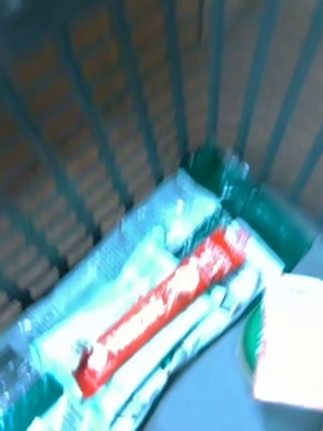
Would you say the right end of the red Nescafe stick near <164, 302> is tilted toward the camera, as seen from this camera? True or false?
false

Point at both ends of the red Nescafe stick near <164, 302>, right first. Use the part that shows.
<244, 231> and <73, 384>

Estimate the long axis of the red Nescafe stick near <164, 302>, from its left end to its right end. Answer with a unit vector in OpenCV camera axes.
[0.75, -0.59, 0.30]

